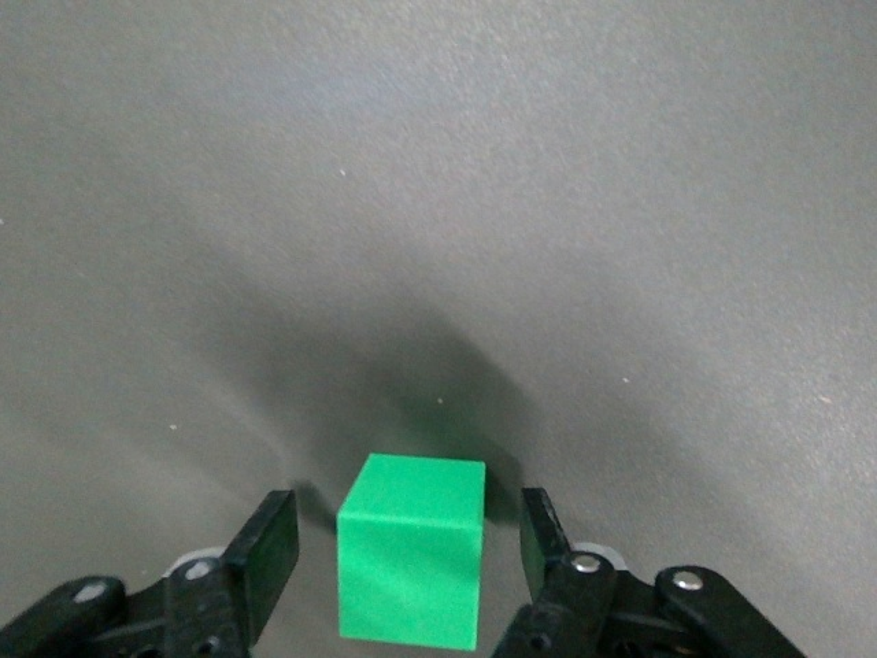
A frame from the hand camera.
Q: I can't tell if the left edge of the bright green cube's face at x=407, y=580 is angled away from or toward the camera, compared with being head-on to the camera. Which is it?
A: away from the camera
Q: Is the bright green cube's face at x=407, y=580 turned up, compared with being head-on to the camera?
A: no
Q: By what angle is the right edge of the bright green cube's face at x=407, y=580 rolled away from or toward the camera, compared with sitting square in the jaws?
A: 4° toward the camera
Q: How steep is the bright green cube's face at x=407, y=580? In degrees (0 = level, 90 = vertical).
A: 1°
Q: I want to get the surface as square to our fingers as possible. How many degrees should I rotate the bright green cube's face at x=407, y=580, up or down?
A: turn it 6° up
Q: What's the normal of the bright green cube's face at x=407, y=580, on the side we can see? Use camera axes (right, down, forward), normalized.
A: x=-0.08, y=0.19, z=-0.98
